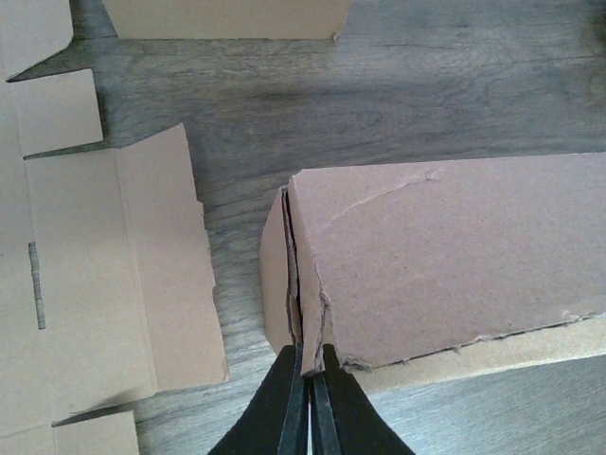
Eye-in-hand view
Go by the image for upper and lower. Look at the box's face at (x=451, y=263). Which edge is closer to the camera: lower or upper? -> Lower.
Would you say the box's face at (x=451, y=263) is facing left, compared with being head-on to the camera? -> No.
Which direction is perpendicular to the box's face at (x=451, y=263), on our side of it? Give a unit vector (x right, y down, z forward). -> (0.16, -0.48, -0.86)
